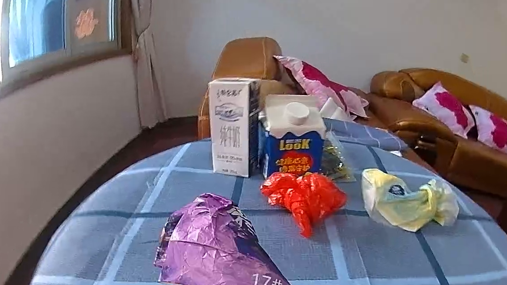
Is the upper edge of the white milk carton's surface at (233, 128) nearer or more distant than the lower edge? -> nearer
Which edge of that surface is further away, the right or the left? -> left
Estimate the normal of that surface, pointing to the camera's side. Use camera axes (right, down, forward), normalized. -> x=-0.37, y=0.32, z=-0.87
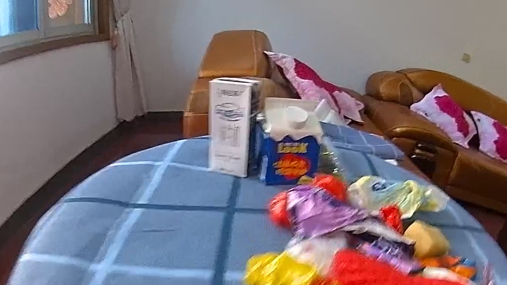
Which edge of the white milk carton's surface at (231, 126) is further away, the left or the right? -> left
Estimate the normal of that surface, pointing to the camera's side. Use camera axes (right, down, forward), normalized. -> x=-0.33, y=0.29, z=-0.90
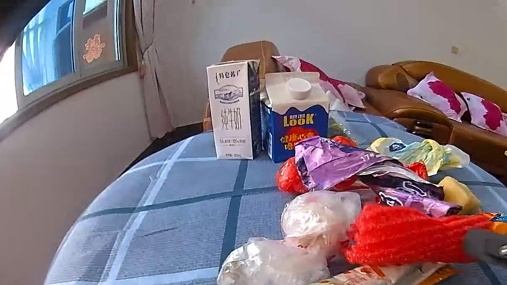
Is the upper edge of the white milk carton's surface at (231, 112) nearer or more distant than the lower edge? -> nearer
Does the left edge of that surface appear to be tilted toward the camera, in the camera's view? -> nope
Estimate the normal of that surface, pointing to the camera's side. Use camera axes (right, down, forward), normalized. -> x=-0.36, y=0.34, z=-0.87
